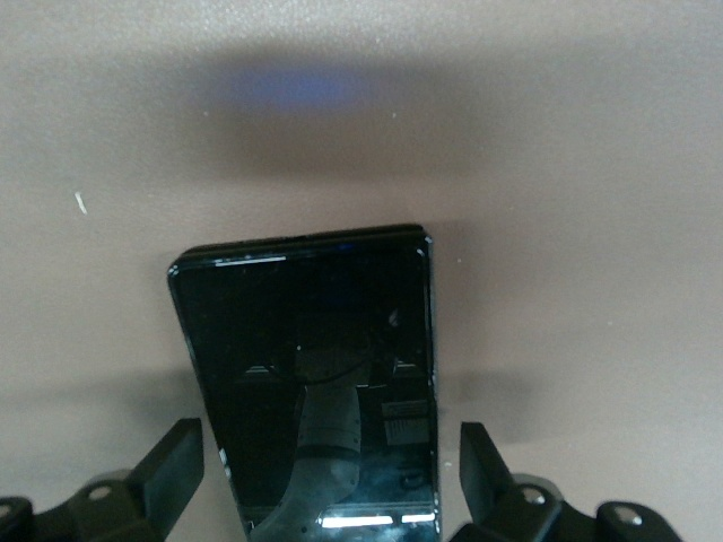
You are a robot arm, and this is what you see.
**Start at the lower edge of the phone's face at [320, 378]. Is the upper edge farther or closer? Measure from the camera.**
closer

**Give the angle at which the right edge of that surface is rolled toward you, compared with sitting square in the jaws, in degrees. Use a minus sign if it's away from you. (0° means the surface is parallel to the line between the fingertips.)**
0

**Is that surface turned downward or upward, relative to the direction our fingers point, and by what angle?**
14° down

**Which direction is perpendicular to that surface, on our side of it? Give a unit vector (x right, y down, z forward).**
[0.01, 0.35, -0.94]

